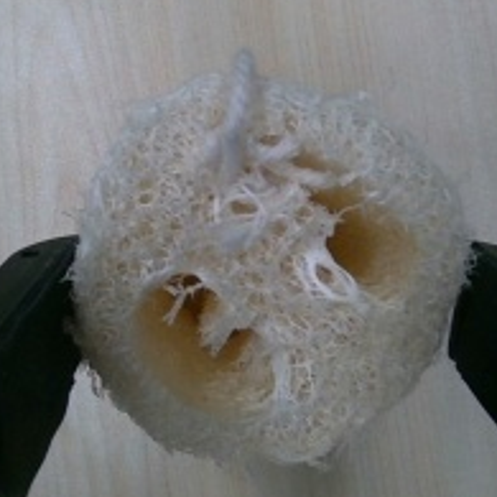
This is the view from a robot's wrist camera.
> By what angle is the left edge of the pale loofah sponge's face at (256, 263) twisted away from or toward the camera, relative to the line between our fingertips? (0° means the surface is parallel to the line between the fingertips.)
0°
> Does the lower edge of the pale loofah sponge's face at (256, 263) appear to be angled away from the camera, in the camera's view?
yes
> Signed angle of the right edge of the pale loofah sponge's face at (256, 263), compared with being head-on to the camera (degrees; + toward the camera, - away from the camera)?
-5
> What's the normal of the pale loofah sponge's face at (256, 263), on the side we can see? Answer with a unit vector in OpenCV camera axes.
(0.07, 0.25, -0.97)
